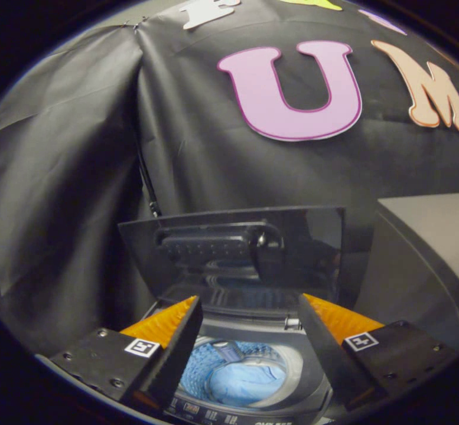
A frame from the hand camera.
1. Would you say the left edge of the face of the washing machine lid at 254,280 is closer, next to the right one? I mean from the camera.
no
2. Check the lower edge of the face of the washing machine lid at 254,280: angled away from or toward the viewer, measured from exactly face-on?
away
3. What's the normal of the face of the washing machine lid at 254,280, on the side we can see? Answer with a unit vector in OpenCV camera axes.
x=-0.33, y=0.37, z=-0.87
